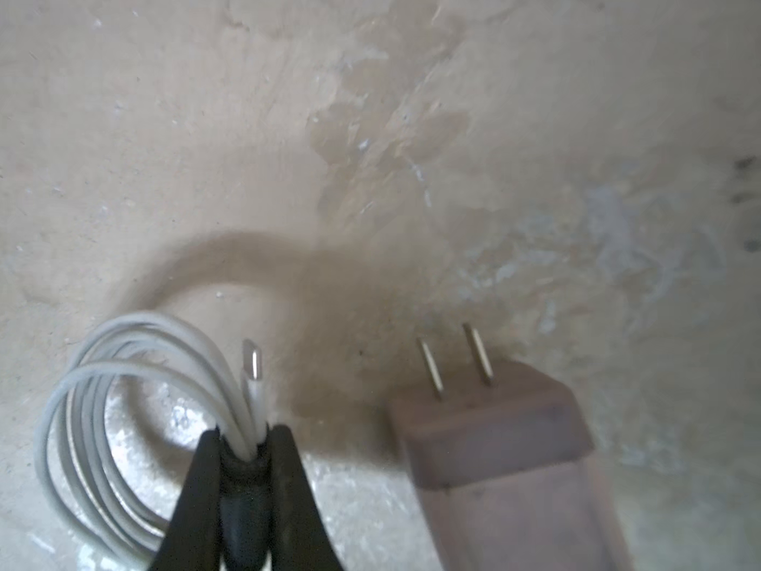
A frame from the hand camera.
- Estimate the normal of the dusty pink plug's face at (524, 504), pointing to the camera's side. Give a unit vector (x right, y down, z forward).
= [0.19, 0.13, -0.97]
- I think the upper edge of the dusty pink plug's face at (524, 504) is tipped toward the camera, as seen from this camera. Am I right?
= yes
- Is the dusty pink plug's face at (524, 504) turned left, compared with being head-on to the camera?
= no
